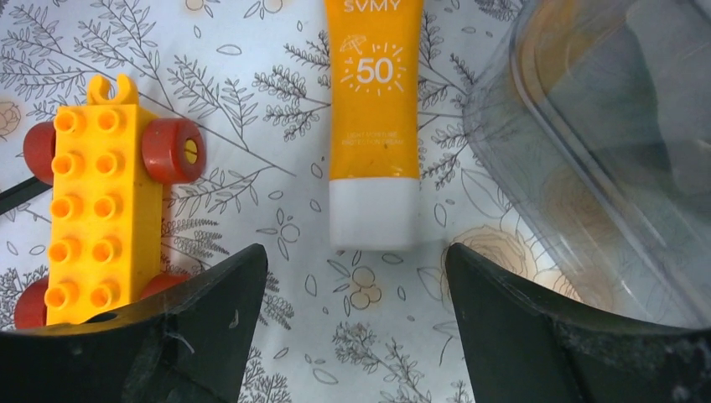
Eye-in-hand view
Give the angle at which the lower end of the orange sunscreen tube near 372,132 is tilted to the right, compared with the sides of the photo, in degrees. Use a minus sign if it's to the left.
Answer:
-1
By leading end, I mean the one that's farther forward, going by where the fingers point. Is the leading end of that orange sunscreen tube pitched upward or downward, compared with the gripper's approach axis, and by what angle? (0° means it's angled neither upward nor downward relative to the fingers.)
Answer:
35° upward
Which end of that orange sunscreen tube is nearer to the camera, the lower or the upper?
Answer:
the lower end
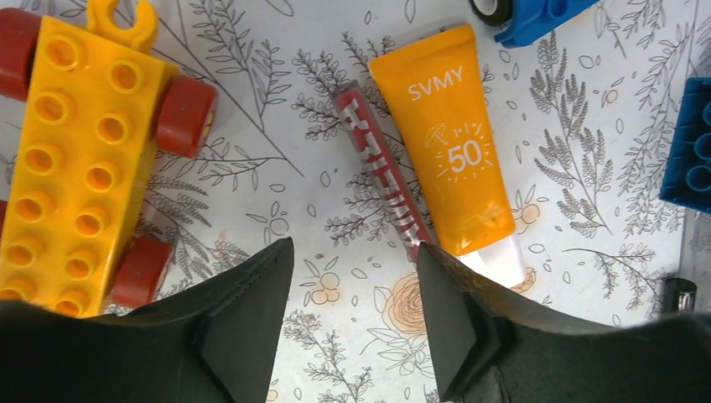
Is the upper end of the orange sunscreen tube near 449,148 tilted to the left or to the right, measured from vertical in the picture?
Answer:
to the left
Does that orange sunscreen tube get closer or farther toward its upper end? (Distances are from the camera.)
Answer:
closer
